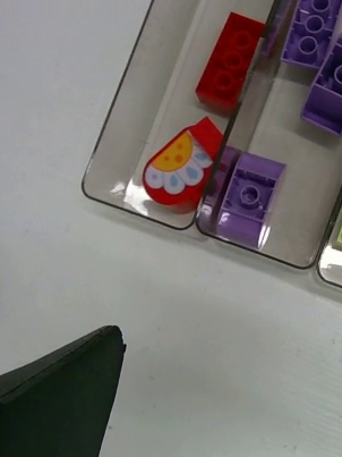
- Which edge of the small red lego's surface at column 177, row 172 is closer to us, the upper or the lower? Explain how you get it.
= Normal (right, down, forward): x=-0.28, y=-0.13, z=-0.95
Result: the lower edge
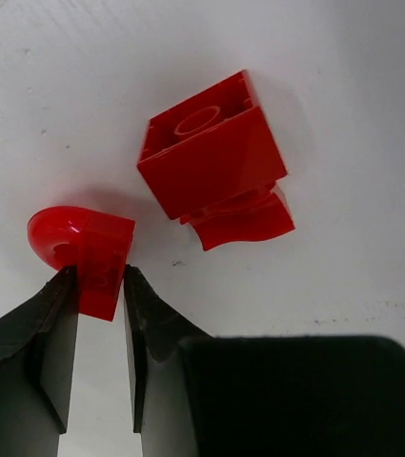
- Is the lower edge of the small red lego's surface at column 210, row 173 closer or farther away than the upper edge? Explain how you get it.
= Normal (right, down, forward): x=-0.01, y=0.62, z=-0.79
Result: farther away
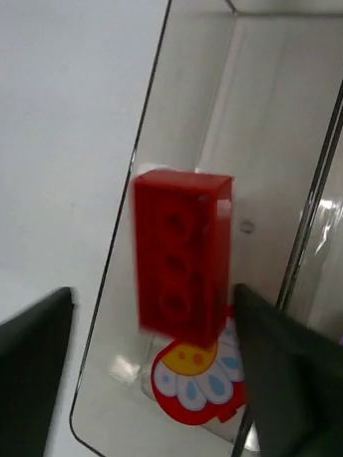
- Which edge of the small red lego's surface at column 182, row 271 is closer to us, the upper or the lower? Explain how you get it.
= Normal (right, down, forward): x=-0.42, y=0.22, z=-0.88
Result: the upper edge
